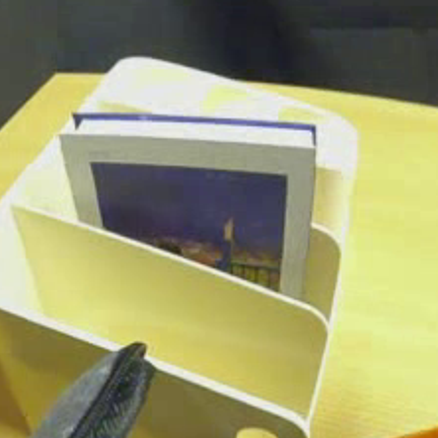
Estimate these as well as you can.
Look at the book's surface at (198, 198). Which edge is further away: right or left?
the left edge

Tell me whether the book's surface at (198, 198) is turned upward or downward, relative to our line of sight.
downward

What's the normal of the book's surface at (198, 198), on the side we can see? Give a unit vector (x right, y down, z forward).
(-0.21, 0.59, -0.78)

